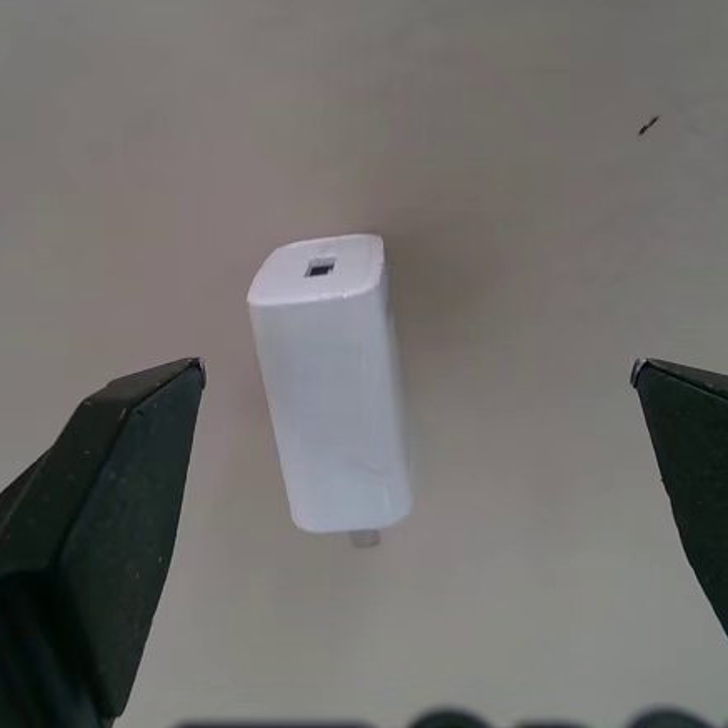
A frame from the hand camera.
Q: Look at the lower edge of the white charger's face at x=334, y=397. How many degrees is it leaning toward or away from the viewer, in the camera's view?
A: 26° away
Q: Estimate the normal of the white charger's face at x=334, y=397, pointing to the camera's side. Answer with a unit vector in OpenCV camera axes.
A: (0.03, 0.40, -0.92)
